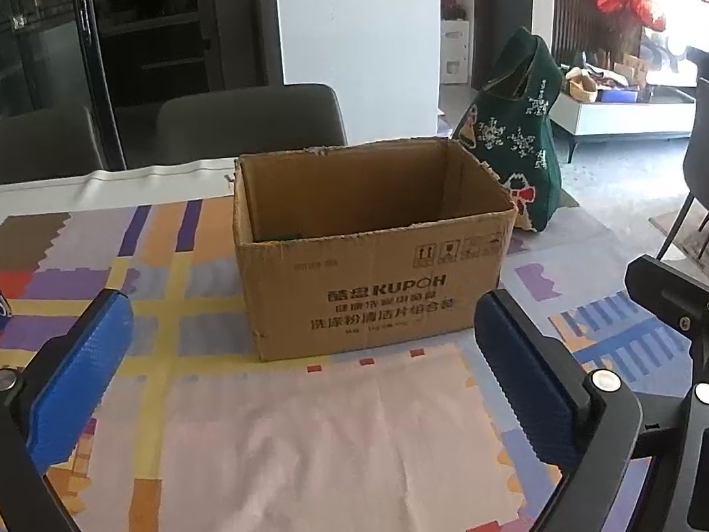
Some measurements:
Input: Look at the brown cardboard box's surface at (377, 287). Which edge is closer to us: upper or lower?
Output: upper
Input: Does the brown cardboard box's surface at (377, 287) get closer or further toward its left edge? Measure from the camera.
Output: closer
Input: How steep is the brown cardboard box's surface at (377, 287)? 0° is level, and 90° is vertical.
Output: 87°
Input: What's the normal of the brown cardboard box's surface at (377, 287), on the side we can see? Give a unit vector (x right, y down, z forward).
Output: [0.20, 0.67, -0.71]
